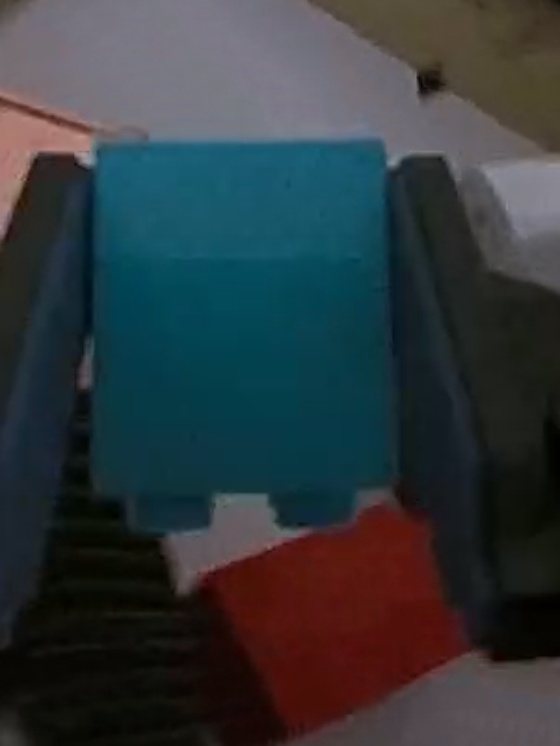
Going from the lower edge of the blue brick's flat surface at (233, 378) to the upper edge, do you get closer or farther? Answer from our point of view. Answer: Closer
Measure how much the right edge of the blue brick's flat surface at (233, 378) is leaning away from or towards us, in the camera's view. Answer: 3 degrees towards us
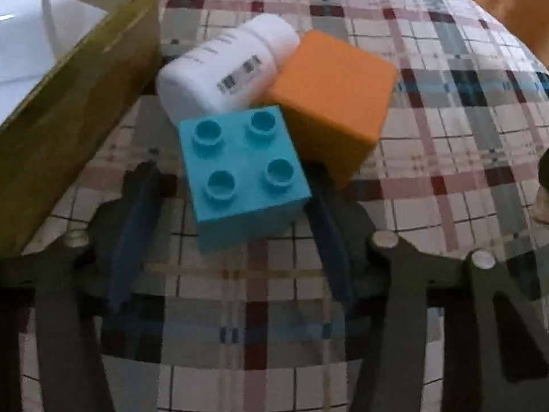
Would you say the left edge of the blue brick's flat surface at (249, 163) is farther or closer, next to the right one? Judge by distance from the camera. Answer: Closer
